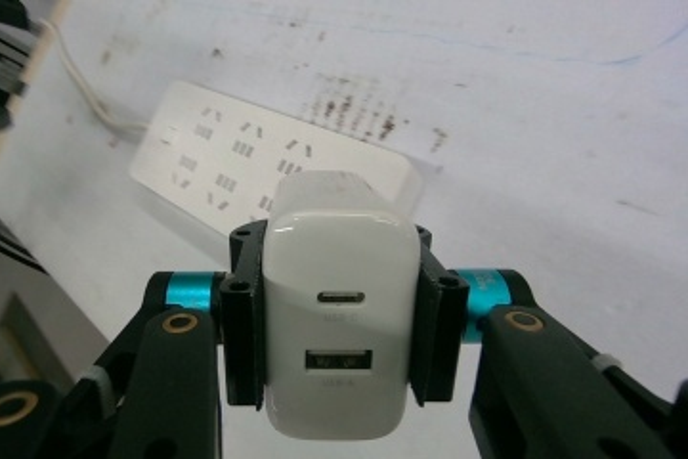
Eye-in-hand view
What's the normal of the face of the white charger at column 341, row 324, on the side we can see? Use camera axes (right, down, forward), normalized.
(0.13, 0.27, -0.95)

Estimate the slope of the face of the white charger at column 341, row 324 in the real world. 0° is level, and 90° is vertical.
42°

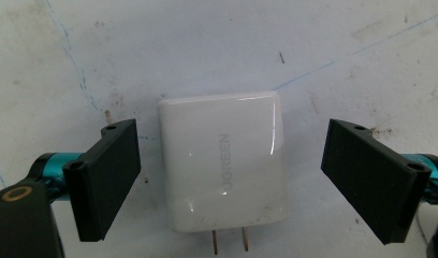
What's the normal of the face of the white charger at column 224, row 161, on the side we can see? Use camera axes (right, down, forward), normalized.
(0.06, 0.00, -1.00)

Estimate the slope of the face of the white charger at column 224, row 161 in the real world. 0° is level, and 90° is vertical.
2°

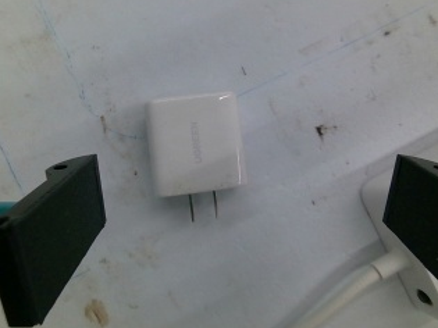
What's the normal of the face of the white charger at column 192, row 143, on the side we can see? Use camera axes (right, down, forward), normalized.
(0.07, -0.09, -0.99)

